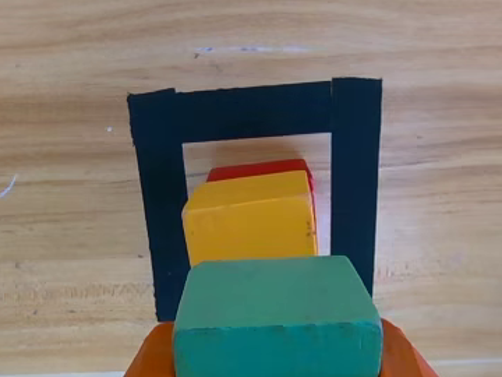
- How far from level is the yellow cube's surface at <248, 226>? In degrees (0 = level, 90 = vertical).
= 0 deg
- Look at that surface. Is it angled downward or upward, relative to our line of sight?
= Downward
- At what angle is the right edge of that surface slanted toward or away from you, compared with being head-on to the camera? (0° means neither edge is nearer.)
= Toward me by 2 deg
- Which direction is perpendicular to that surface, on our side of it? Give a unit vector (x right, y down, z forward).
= (-0.02, 0.21, -0.98)
